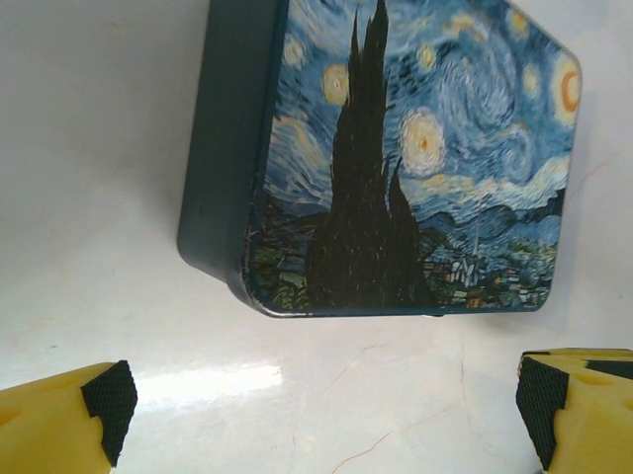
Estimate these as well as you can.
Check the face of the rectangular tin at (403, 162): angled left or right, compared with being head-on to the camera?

Right.

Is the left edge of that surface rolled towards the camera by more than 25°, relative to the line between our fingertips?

Yep.

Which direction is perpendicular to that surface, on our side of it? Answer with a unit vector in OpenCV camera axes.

(0.56, 0.10, -0.82)

